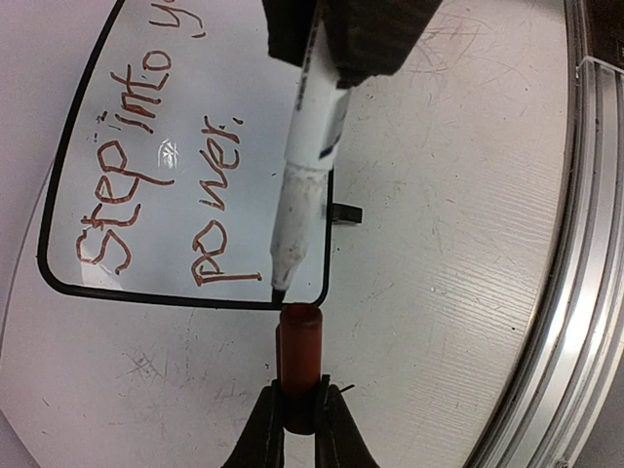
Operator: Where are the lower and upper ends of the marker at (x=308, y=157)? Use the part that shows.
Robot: (x=282, y=304) and (x=335, y=10)
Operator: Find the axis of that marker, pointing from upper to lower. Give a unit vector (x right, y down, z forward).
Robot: (-0.18, 0.88, 0.45)
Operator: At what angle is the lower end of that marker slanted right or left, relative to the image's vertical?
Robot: 10 degrees left
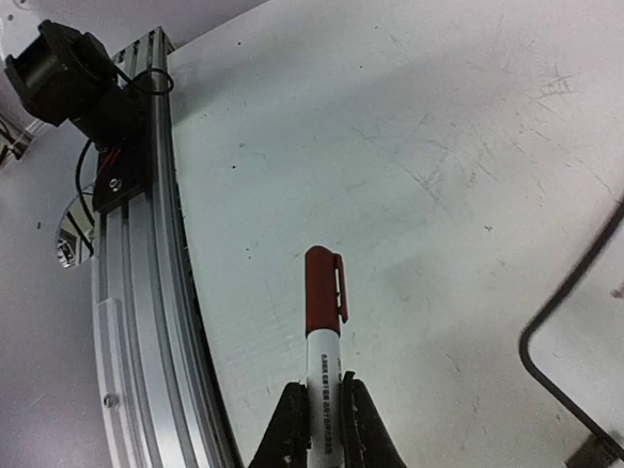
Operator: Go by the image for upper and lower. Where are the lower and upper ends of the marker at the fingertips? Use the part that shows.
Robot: (x=325, y=467) and (x=322, y=246)
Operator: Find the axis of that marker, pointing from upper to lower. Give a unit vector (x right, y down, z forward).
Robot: (-0.02, 0.57, -0.82)
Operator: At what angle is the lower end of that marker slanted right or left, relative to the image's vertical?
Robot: 1 degree right
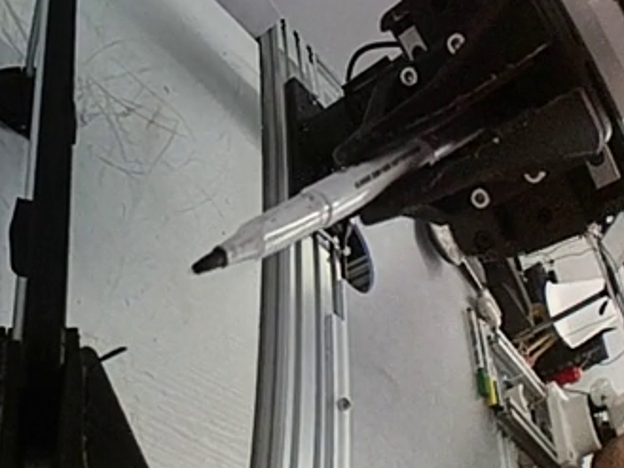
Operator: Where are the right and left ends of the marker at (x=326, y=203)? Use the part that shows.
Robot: (x=456, y=129) and (x=192, y=269)
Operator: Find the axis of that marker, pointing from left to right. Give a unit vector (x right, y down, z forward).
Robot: (0.69, -0.36, 0.63)
